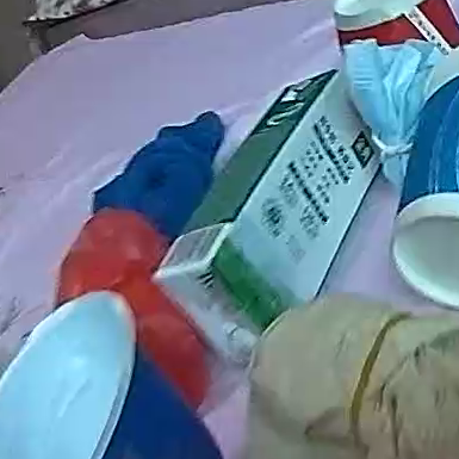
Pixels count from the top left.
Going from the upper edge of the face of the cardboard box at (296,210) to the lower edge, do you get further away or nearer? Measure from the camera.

nearer

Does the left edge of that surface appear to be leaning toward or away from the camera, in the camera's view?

toward the camera

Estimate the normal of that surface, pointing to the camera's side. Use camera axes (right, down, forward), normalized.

x=0.66, y=-0.19, z=-0.72

